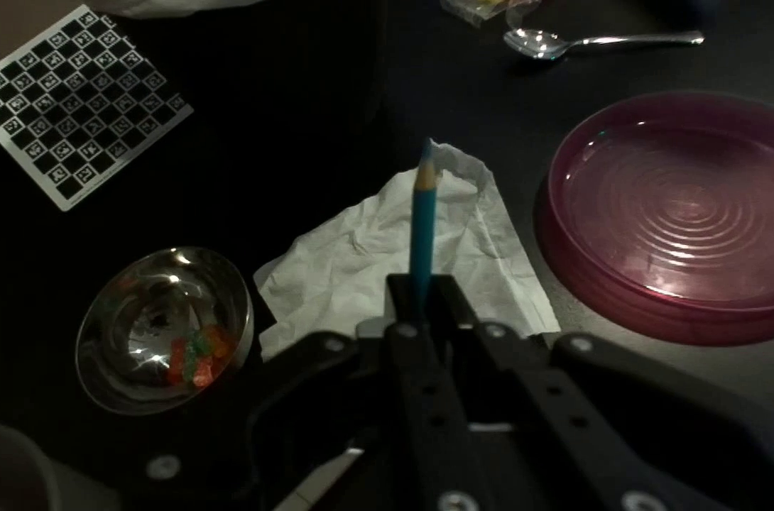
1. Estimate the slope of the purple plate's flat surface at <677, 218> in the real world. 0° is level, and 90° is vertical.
1°
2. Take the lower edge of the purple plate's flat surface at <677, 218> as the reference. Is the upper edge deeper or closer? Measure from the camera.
Deeper
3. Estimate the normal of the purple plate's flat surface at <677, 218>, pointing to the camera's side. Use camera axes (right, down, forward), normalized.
x=-0.12, y=-0.54, z=-0.83
